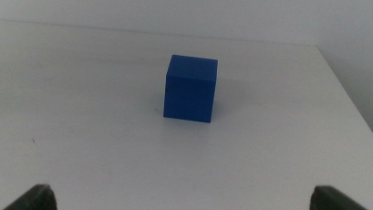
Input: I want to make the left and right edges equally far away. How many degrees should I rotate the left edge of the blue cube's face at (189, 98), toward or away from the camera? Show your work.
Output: Normal (right, down, forward): [-0.08, 0.53, -0.84]
Result: turn it toward the camera by 5°
